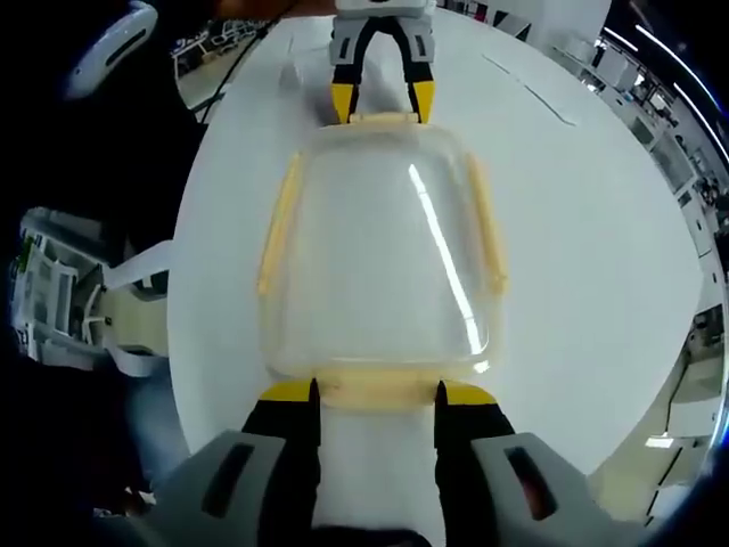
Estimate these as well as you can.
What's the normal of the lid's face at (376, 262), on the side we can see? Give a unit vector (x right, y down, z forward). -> x=-0.05, y=-0.33, z=-0.94
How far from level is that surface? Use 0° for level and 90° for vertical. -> 1 degree
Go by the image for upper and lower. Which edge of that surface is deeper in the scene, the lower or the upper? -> Upper
